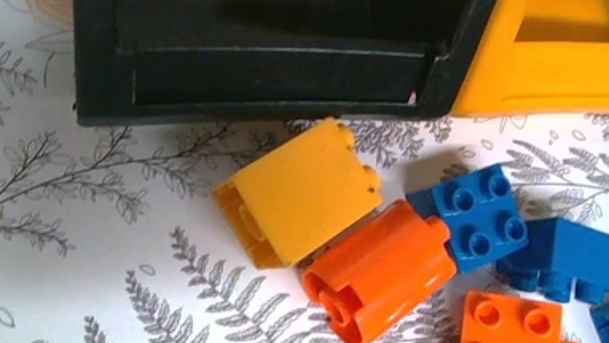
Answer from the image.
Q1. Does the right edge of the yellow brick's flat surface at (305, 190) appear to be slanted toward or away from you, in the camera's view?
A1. Away from me

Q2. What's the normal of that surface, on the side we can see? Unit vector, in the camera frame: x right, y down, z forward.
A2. [0.33, -0.17, -0.93]

